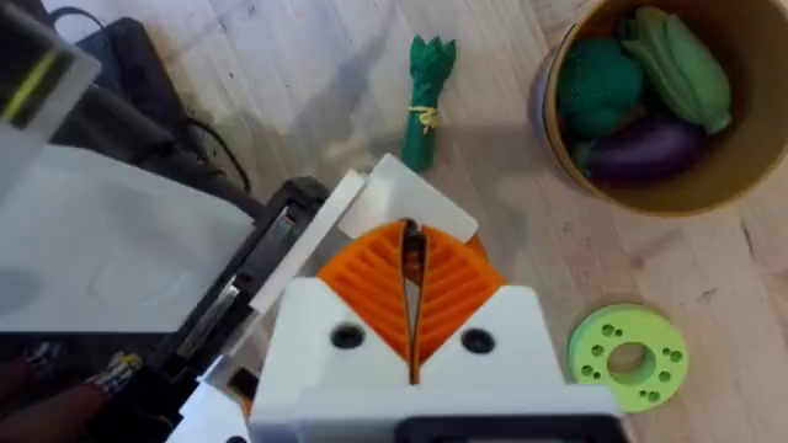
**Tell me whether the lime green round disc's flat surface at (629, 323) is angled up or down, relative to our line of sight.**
Down

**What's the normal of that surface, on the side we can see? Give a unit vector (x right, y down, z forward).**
[-0.12, 0.18, -0.98]

